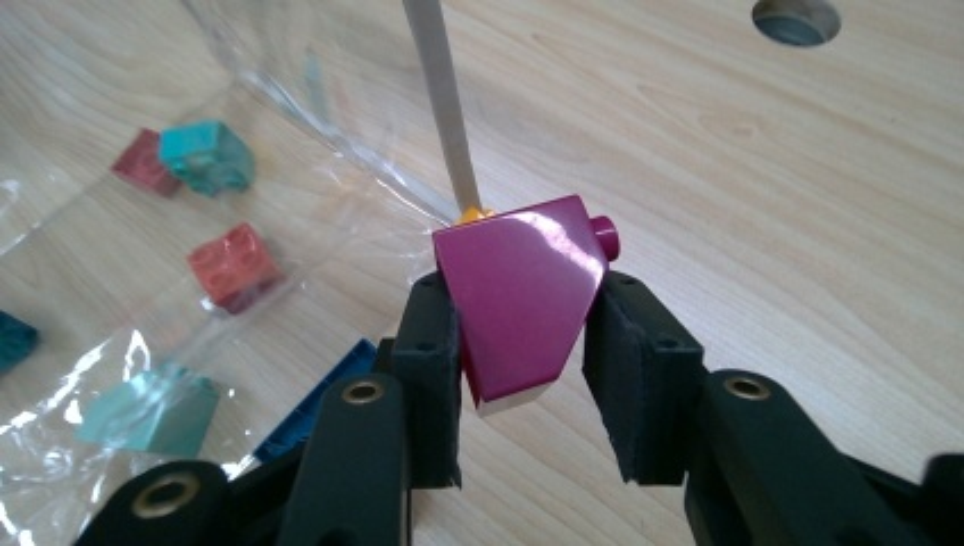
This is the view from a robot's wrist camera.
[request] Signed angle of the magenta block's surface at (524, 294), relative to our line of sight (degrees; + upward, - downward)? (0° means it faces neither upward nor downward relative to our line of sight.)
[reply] 15
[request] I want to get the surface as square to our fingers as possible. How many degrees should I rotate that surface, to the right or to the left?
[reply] Turn it 2 degrees left
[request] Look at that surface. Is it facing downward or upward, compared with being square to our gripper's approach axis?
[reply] Up
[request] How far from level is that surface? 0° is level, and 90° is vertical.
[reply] 11 degrees
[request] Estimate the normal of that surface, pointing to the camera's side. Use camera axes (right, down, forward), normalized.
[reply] [0.04, -0.30, -0.95]
